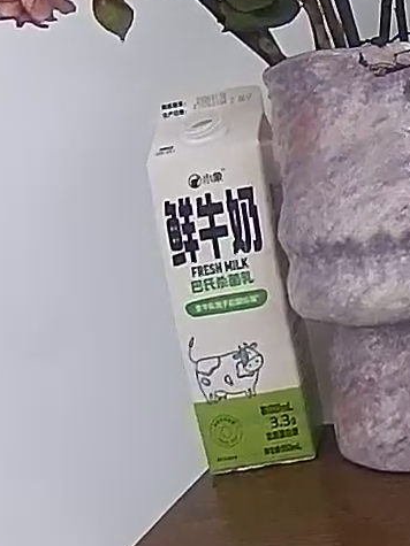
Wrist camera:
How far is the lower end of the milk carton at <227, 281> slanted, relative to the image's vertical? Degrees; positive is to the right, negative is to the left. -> 10
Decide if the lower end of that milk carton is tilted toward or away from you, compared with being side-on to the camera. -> away from me
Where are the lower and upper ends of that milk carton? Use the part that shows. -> <264, 466> and <201, 94>
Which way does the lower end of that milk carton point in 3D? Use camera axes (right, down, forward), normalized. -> [0.18, 0.98, 0.12]
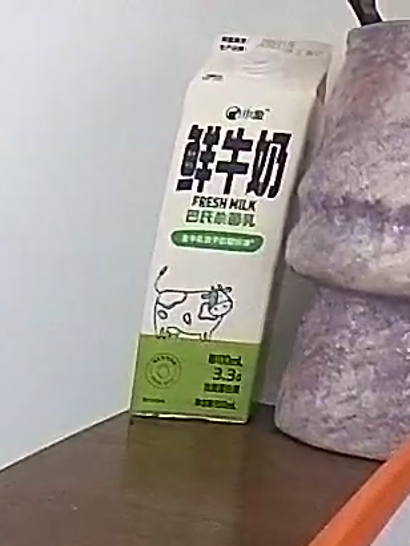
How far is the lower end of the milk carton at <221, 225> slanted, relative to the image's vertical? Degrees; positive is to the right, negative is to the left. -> -10
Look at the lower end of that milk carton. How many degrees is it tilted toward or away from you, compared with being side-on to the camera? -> away from me by 1°
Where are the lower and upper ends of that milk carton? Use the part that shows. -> <194, 418> and <261, 37>
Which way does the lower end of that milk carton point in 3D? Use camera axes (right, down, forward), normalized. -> [-0.09, 0.99, 0.07]
